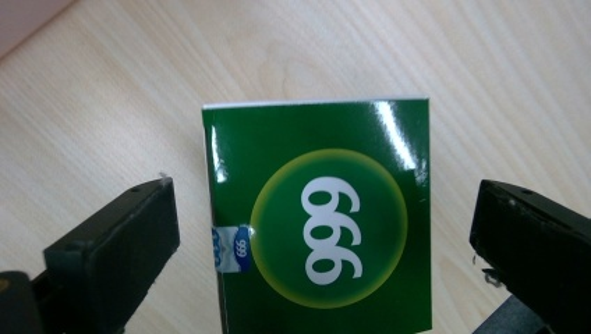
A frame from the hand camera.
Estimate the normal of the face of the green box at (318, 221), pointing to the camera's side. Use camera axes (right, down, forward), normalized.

(0.10, 0.10, -0.99)

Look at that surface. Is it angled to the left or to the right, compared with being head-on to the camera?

To the right.

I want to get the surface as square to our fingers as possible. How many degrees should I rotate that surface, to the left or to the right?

Turn it 6° to the left.

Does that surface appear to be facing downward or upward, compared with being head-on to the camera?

Downward.

